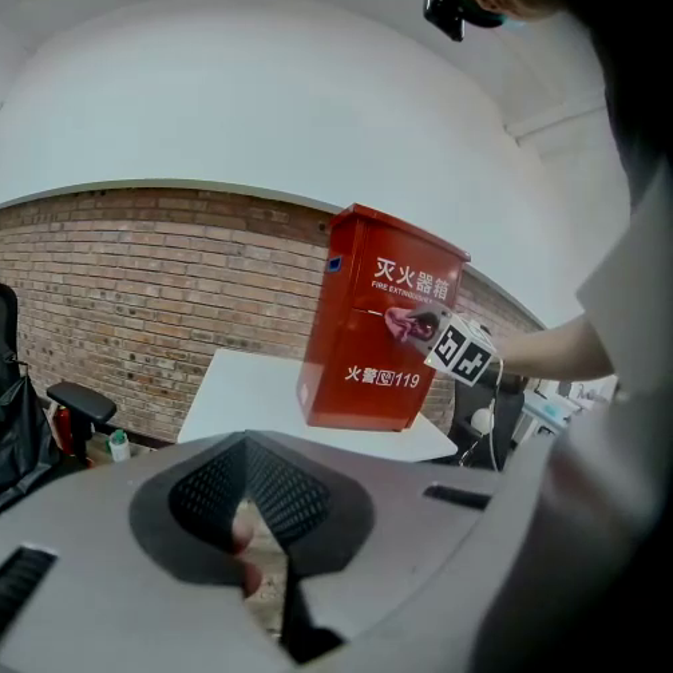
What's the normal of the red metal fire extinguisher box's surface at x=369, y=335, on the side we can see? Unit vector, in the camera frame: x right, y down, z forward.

[0.35, 0.24, -0.91]

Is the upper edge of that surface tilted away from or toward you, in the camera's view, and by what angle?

toward me by 16°

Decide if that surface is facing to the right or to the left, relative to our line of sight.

to the right

